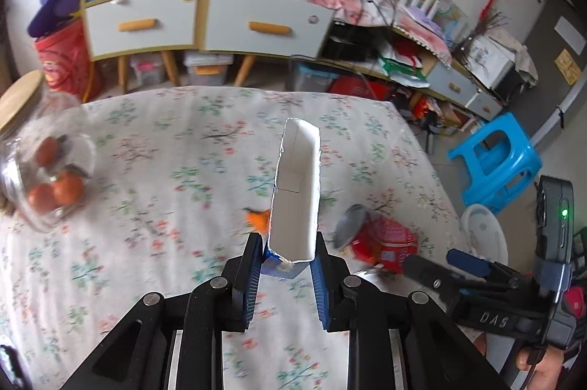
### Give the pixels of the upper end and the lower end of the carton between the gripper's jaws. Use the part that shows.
(302, 118) and (287, 278)

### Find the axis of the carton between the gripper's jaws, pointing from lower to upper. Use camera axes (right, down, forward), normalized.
(0.08, -0.83, 0.55)

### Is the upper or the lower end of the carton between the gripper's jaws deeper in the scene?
Upper.

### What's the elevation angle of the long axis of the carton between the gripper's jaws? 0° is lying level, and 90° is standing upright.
4°.

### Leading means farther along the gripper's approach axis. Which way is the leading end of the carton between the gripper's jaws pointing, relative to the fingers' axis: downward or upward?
Up.

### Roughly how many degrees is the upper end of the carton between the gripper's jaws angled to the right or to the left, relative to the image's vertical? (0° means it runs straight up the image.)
Right by 5°.

